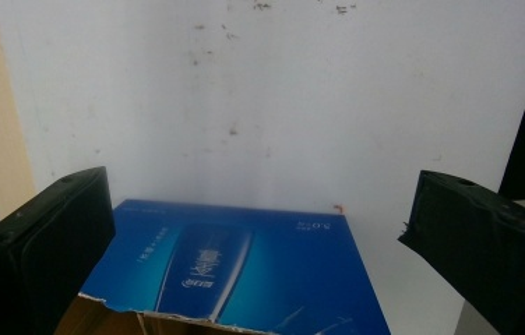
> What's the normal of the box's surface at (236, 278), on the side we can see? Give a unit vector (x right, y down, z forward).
x=0.05, y=-0.95, z=-0.31
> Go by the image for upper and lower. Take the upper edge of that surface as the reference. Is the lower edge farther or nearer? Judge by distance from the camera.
Nearer.
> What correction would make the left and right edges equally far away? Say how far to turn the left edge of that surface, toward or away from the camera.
Turn it 2° away from the camera.
